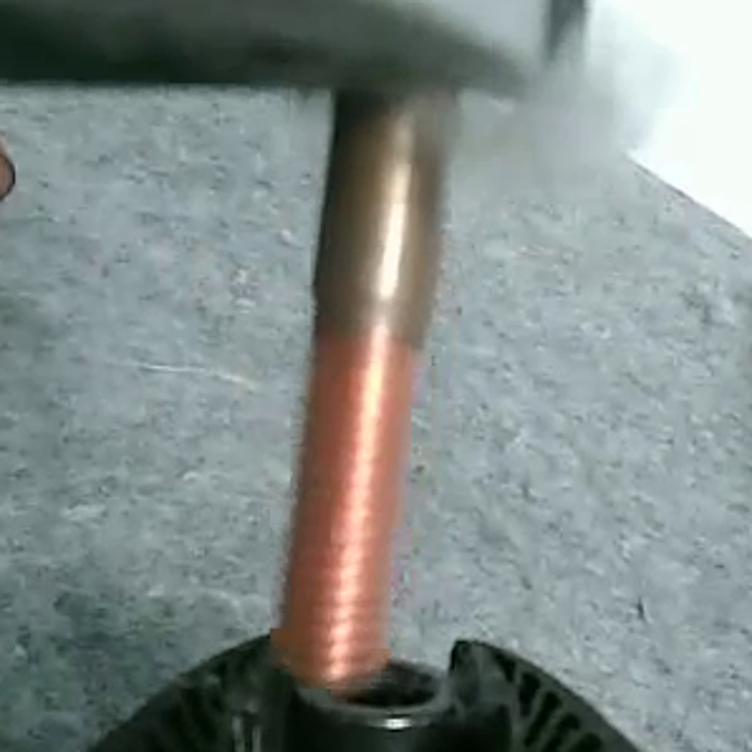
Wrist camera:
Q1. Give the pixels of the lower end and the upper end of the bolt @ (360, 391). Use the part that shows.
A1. (326, 688) and (395, 87)

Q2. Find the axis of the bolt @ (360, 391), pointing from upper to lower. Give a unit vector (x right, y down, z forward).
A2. (-0.11, 0.95, 0.30)

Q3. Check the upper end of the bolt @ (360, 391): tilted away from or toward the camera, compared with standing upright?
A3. Away from the camera.

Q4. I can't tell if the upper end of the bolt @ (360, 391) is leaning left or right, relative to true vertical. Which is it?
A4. Left.

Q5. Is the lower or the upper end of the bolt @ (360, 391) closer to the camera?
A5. The upper end.

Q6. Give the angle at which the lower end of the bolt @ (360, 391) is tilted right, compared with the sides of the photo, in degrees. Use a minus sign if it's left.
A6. -6

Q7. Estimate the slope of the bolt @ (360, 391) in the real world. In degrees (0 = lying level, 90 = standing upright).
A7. 64°.

